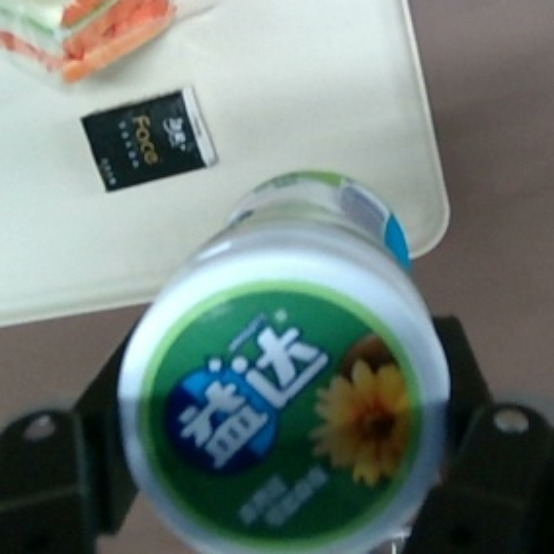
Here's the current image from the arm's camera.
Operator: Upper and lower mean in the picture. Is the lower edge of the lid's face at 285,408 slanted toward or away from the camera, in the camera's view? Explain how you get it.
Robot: Normal (right, down, forward): x=-0.10, y=0.24, z=-0.97
Result: Away
